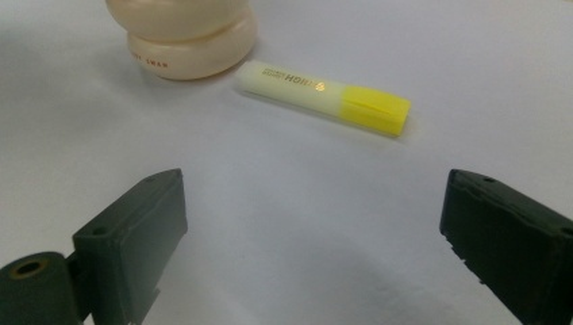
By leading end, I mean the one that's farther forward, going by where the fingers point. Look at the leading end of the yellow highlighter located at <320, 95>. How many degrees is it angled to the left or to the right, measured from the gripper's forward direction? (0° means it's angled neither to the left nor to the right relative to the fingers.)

to the left by 64 degrees

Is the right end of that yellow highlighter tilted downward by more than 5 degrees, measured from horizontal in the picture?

yes

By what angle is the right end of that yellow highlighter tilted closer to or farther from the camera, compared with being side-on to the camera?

closer to the camera by 19 degrees

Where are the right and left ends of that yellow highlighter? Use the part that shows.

<405, 120> and <237, 70>

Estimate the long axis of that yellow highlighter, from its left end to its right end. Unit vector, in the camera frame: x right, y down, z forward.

(0.88, 0.35, -0.33)

